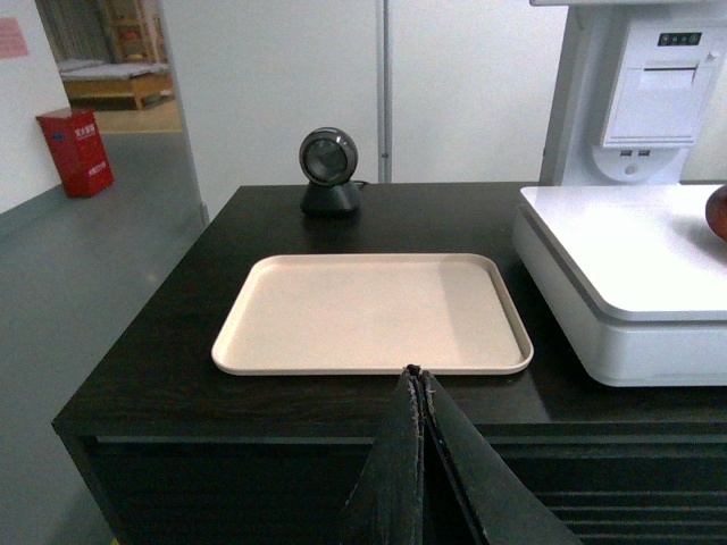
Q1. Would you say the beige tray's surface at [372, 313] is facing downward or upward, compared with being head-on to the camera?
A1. Upward.

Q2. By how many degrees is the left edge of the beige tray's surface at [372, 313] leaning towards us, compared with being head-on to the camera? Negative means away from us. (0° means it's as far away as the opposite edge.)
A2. -3

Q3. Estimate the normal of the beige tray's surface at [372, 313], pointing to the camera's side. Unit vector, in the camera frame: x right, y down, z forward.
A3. (-0.04, -0.87, -0.49)

